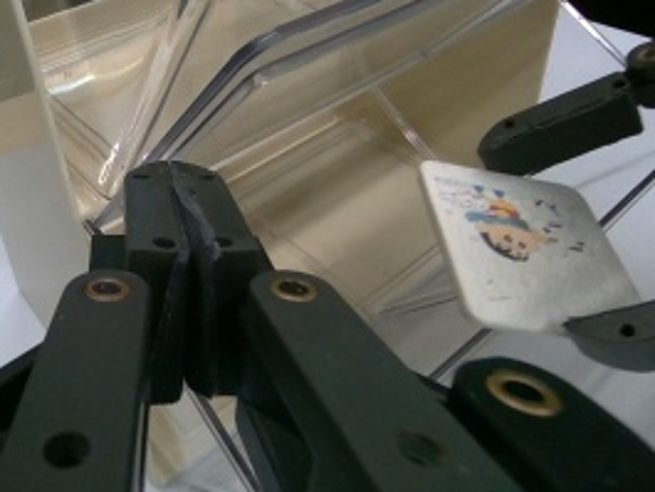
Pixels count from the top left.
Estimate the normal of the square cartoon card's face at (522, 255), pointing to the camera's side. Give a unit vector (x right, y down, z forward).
(0.44, -0.52, -0.73)

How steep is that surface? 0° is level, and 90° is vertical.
19 deg

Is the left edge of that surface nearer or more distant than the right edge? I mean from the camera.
Nearer

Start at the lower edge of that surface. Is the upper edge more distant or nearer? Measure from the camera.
More distant

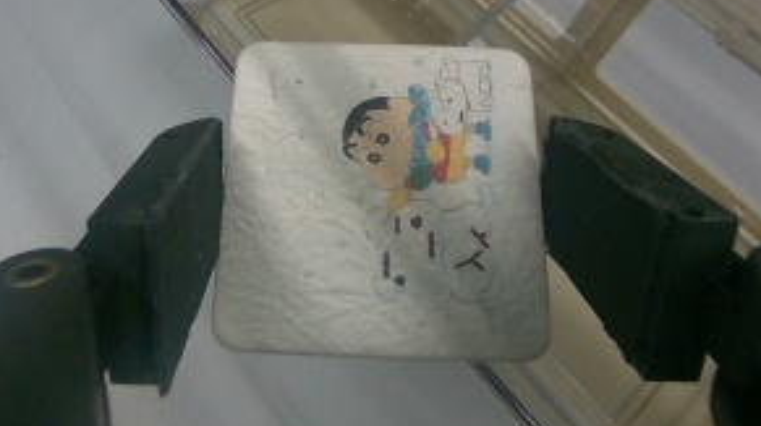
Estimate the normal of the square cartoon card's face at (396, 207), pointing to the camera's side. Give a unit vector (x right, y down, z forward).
(0.06, -0.18, -0.98)

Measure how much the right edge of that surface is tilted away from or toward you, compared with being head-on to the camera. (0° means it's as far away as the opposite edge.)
5 deg away

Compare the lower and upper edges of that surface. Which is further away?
Upper

